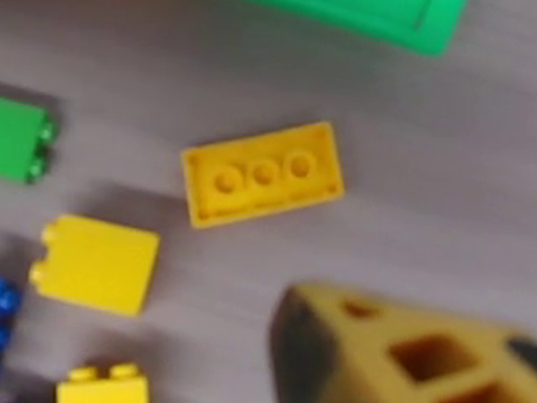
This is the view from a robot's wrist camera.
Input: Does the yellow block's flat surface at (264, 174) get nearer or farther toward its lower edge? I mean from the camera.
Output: nearer
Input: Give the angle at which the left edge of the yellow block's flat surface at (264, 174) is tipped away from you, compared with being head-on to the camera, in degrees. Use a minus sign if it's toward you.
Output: -6
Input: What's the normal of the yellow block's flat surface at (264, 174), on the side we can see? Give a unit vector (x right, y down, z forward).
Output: [0.11, -0.12, -0.99]
